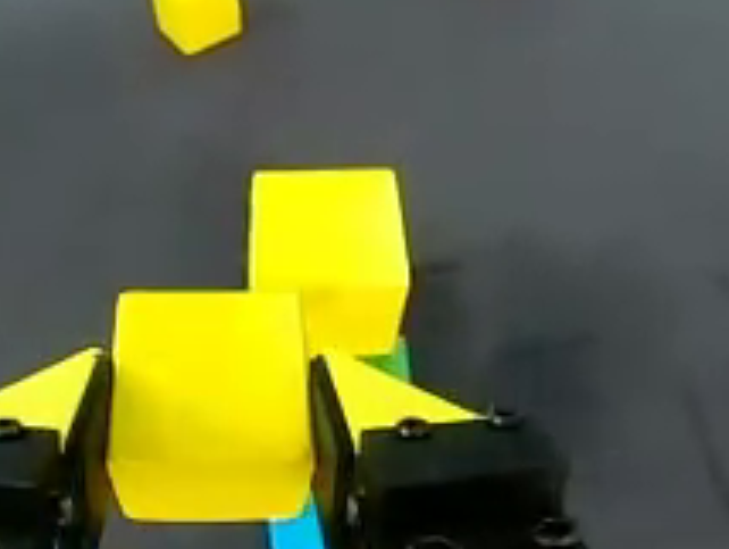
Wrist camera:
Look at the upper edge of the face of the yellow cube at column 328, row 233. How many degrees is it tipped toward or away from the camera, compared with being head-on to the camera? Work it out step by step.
Normal (right, down, forward): [0.06, -0.53, -0.85]
Result: 35° away from the camera
